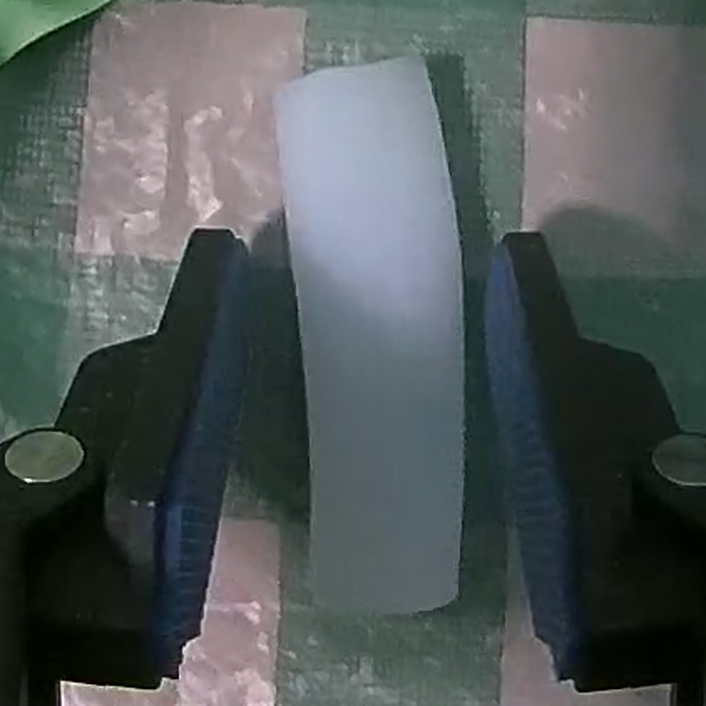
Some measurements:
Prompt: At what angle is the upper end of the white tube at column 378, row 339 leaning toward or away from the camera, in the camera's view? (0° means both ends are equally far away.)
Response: Toward the camera by 5 degrees.

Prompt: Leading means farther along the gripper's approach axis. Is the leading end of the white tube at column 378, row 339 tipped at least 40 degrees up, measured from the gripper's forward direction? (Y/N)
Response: Y

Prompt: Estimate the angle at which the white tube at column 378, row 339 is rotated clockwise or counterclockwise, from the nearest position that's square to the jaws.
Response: Counterclockwise by 4 degrees.

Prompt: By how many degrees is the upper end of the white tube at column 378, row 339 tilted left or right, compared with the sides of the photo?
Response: Left by 4 degrees.

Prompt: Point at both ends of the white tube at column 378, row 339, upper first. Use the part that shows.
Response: column 360, row 61 and column 397, row 613

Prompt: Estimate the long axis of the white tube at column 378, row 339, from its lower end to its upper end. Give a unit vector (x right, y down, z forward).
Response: (-0.07, -0.99, -0.10)

